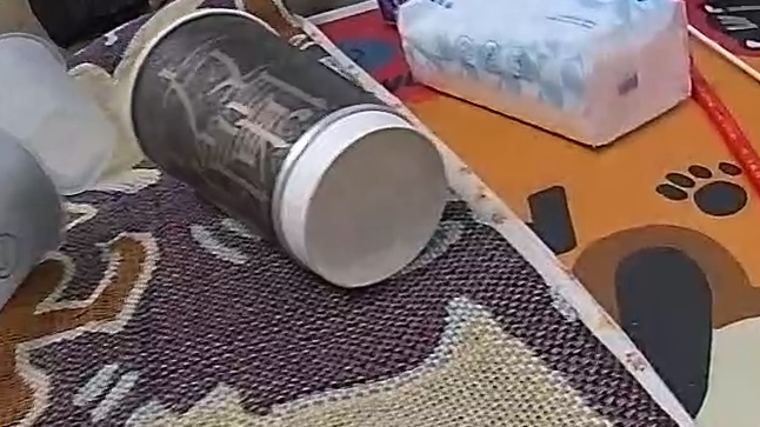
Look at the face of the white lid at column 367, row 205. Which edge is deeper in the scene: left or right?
the right edge

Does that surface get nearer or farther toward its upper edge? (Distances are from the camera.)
nearer

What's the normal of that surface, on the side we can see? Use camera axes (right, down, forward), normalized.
[0.57, 0.39, -0.72]

